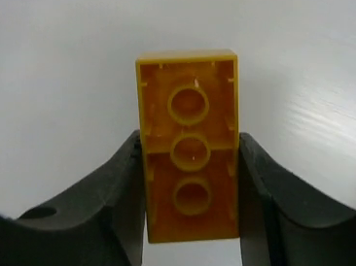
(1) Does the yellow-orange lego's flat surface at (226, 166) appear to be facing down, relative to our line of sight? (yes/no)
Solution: yes
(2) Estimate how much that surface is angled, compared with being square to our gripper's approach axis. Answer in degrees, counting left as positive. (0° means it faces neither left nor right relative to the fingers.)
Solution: -1
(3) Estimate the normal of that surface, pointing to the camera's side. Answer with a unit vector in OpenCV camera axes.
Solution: [-0.03, 0.29, -0.96]
